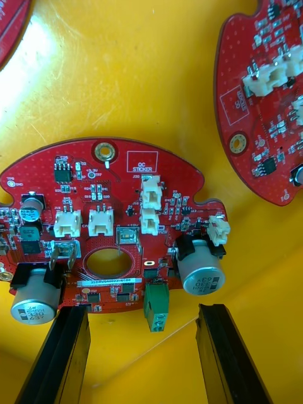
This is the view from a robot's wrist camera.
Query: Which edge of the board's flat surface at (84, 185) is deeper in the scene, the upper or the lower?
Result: lower
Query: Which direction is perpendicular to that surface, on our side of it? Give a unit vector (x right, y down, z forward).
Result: [0.14, 0.55, -0.82]
